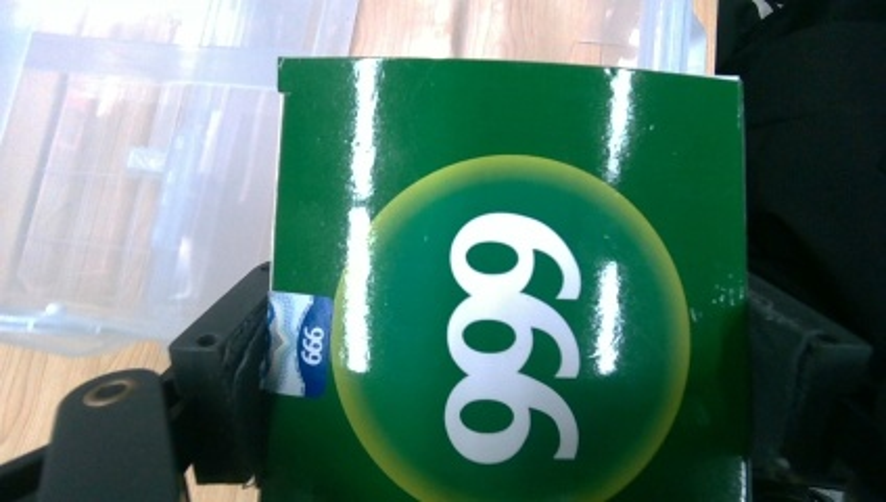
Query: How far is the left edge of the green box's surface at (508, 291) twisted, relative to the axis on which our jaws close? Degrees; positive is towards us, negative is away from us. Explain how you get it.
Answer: Normal (right, down, forward): (-0.03, -0.03, -1.00)
Line between the fingertips: (1.00, 0.00, 0.00)
Result: -2
